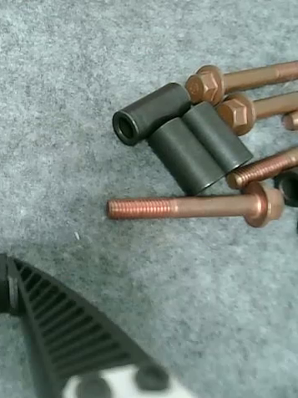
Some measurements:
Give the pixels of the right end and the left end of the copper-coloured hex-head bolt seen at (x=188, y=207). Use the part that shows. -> (x=283, y=204) and (x=107, y=209)
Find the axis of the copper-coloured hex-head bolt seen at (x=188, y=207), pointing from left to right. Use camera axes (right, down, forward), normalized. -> [0.94, -0.03, 0.33]
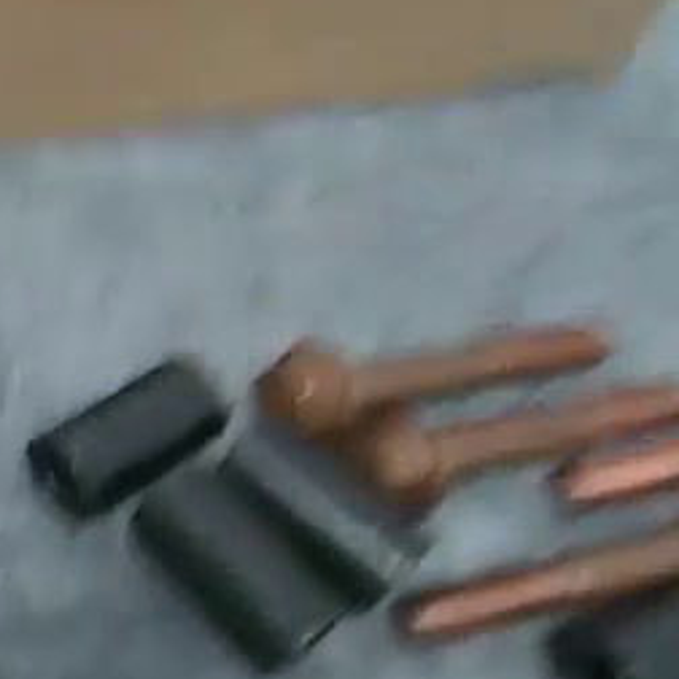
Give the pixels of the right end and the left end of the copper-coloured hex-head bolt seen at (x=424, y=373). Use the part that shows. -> (x=608, y=340) and (x=259, y=403)
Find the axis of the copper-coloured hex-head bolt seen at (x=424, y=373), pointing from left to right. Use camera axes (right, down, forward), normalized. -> [0.74, -0.12, 0.66]
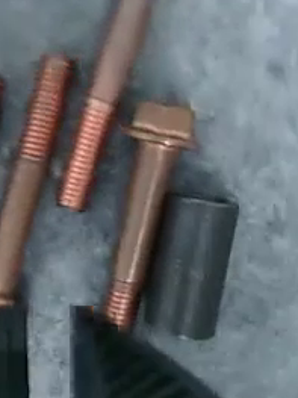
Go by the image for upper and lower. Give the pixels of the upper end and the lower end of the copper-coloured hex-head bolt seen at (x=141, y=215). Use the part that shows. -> (x=169, y=103) and (x=114, y=327)
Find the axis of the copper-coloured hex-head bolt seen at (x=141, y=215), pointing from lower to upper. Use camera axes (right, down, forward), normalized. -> [0.23, -0.96, -0.17]
